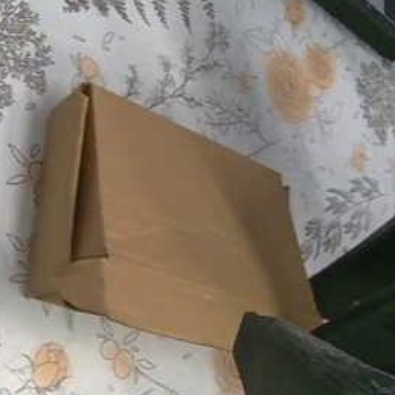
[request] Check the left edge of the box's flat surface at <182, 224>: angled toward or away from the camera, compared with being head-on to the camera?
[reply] toward
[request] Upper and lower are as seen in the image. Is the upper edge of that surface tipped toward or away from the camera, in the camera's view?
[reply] away
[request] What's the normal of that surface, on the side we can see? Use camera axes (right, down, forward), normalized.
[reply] (0.69, -0.46, -0.56)
